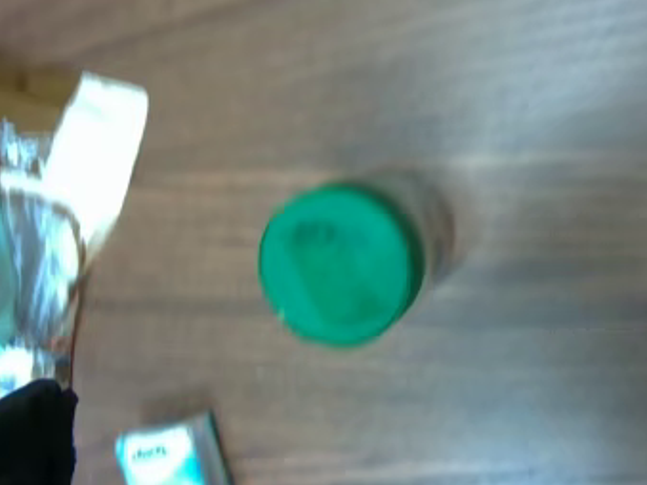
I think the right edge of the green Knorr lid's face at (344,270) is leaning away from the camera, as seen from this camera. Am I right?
No
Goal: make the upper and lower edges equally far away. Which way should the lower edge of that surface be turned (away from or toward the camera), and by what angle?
Turn it 14 deg toward the camera
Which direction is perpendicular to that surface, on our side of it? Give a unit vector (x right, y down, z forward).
(-0.38, 0.19, -0.90)
